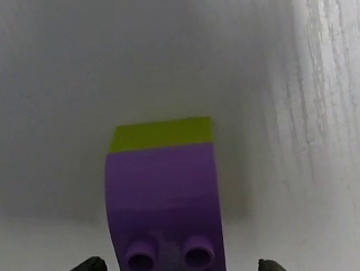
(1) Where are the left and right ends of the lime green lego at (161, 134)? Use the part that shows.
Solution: (108, 141) and (213, 128)
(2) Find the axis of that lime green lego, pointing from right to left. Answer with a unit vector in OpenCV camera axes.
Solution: x=-0.99, y=0.12, z=-0.01
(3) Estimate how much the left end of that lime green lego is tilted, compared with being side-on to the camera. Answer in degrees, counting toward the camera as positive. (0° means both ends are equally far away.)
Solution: -2
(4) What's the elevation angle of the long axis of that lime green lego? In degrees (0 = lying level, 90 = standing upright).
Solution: 4 deg
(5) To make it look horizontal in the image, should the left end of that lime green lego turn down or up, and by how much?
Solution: Turn it 7 deg up
